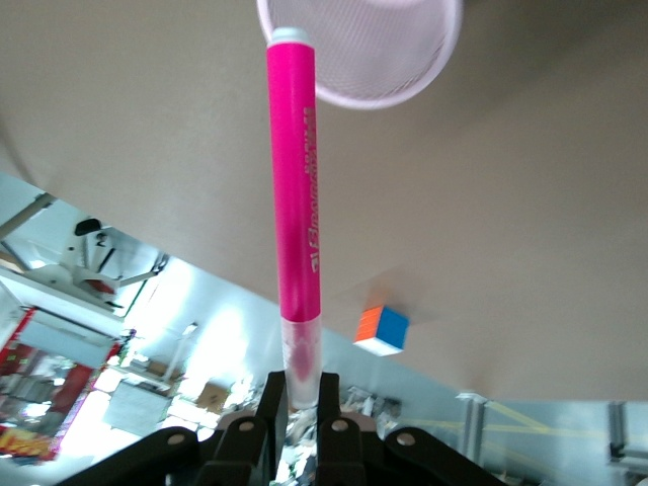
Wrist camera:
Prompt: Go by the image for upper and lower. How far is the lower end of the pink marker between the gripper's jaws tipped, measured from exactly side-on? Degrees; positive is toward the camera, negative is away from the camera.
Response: -24

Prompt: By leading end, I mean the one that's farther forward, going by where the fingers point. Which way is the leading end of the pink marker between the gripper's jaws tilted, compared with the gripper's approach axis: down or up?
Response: Down.

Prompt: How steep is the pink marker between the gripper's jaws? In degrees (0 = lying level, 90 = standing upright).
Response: 35°.

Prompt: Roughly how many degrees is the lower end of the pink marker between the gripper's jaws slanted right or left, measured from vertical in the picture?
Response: 2° right.

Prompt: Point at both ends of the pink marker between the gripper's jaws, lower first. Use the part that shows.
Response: (303,407) and (289,27)

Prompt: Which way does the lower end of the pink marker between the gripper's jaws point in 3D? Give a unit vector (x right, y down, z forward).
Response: (0.01, 0.92, 0.38)

